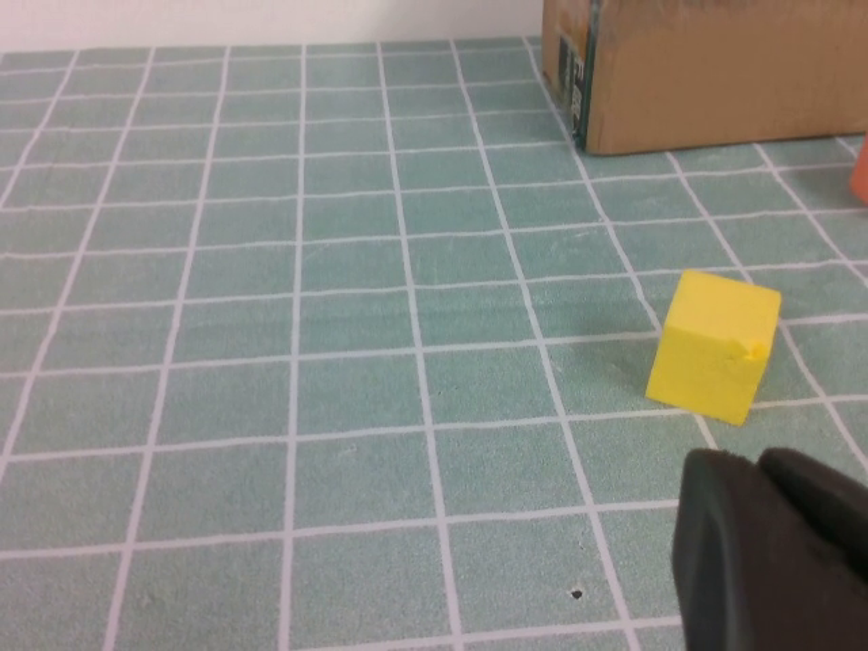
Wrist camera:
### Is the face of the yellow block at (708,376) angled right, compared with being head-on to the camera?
No

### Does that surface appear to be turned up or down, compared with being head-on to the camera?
Down

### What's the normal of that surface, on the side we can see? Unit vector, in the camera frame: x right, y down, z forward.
[-0.41, 0.57, -0.72]

